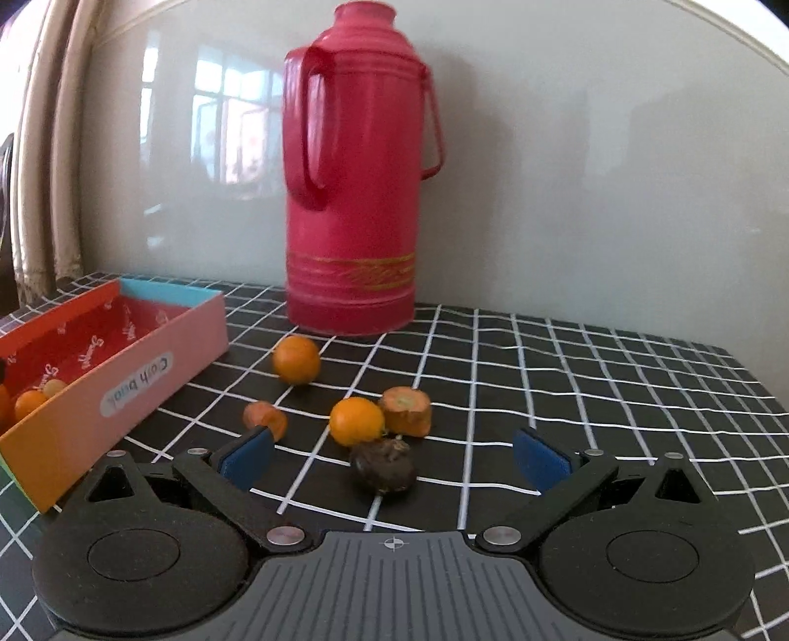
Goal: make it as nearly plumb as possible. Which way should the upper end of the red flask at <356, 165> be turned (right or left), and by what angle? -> turn it right by 1°
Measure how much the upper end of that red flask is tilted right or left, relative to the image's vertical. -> right by 2°
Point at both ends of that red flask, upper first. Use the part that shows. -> <364, 1> and <353, 335>
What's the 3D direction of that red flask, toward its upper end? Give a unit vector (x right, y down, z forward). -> [0.05, -0.91, -0.40]
